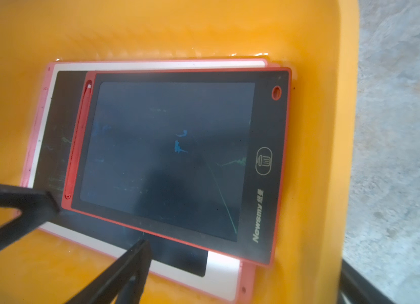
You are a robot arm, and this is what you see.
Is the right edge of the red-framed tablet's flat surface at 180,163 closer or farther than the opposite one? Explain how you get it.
Normal (right, down, forward): [-0.38, -0.04, -0.92]
Result: closer

